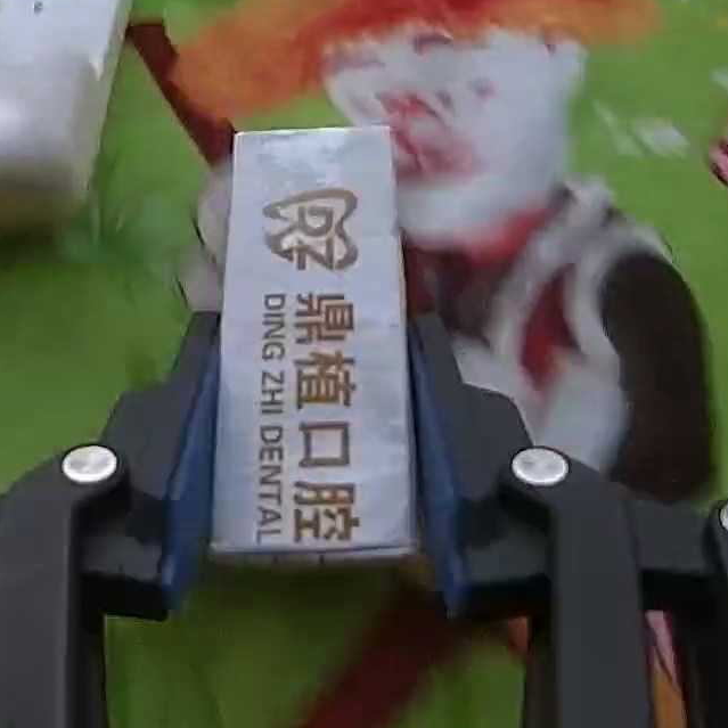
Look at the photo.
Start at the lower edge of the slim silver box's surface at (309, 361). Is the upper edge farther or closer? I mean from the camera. Farther.
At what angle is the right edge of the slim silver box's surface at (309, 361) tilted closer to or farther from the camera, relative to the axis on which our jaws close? Closer to the camera by 5 degrees.
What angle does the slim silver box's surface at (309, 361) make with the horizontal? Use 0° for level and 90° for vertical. 4 degrees.
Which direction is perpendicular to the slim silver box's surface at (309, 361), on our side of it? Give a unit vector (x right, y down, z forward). [-0.03, -0.34, -0.94]
